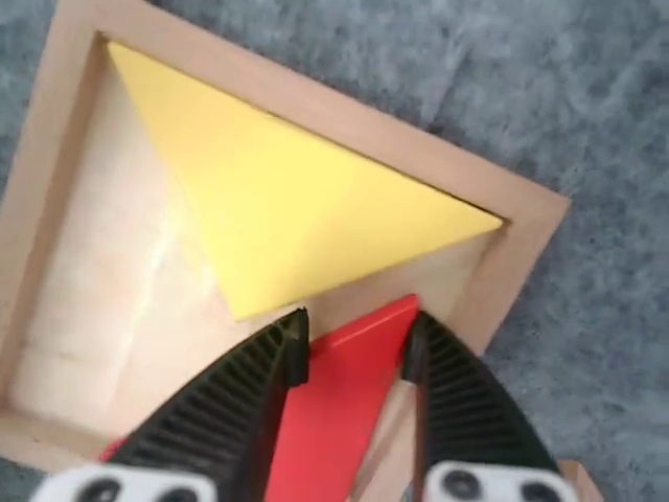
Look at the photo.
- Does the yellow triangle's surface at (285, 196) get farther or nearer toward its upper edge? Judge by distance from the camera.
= nearer
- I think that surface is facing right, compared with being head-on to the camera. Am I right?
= no
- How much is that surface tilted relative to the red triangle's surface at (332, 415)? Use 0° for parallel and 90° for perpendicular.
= 3°
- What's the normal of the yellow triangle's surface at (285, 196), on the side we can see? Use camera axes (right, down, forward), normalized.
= x=-0.07, y=0.29, z=-0.95
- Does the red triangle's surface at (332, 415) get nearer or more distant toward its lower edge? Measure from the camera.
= more distant
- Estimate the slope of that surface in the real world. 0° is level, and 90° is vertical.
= 4°
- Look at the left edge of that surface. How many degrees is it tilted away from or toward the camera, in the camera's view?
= 2° away from the camera
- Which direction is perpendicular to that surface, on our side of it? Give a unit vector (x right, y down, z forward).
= x=-0.03, y=0.32, z=-0.95
